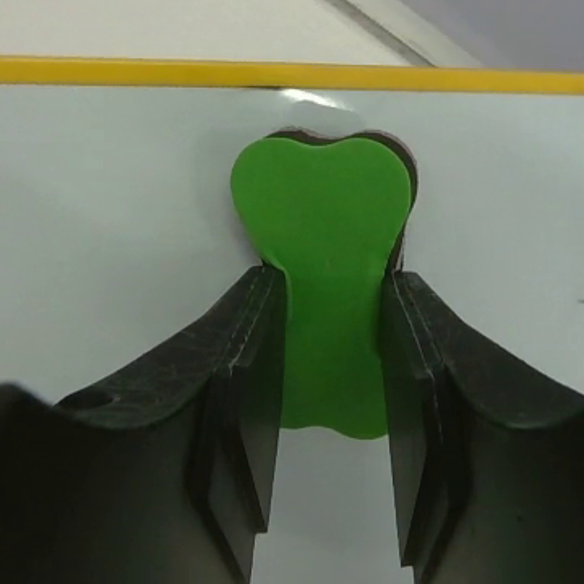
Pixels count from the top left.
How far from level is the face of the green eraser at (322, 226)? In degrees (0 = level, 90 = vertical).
30 deg
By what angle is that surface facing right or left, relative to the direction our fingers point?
Left by 7 deg
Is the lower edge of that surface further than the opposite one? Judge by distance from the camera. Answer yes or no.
Yes
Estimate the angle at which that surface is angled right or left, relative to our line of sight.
Left by 6 deg
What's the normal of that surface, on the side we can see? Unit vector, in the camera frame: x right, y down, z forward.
[-0.15, 0.26, -0.95]
